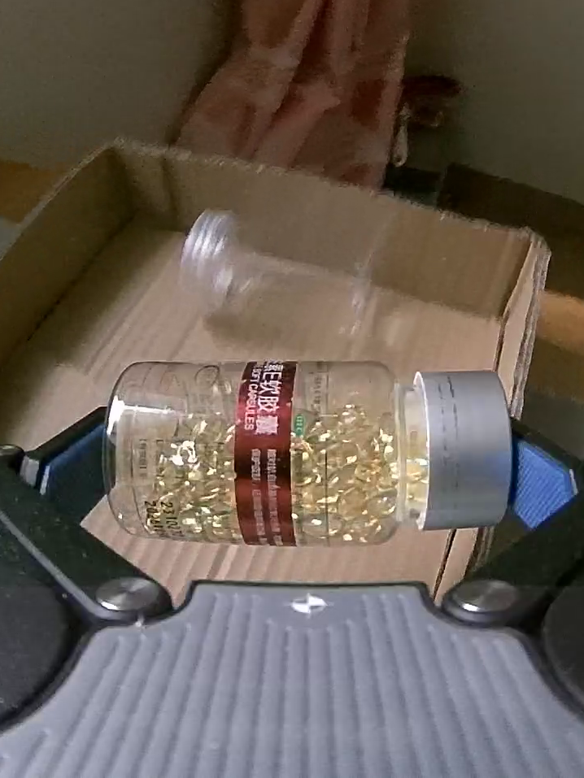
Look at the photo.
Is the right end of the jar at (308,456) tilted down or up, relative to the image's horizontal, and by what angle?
up by 2°
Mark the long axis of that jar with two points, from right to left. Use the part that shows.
(511,443) and (104,456)
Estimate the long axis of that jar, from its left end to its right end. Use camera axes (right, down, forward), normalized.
x=1.00, y=-0.03, z=-0.01
